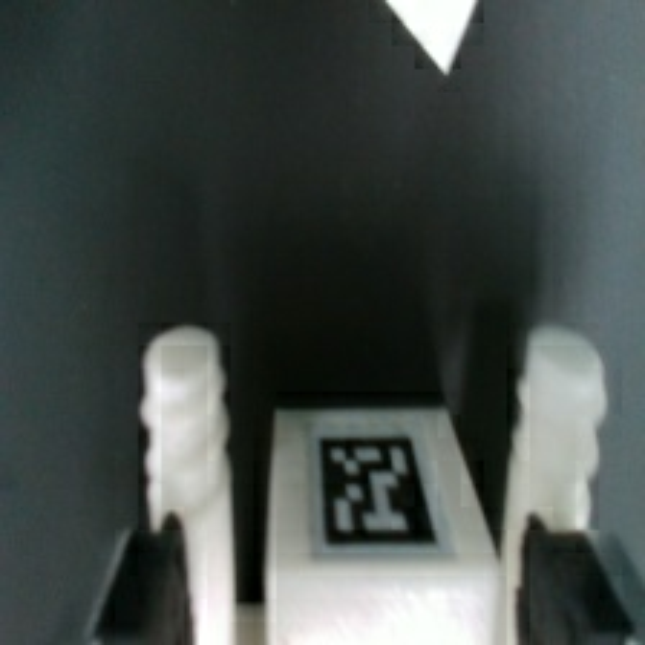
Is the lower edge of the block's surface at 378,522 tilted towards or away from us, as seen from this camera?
Towards.
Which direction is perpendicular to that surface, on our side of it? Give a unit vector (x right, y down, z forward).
(0.01, -0.87, -0.50)
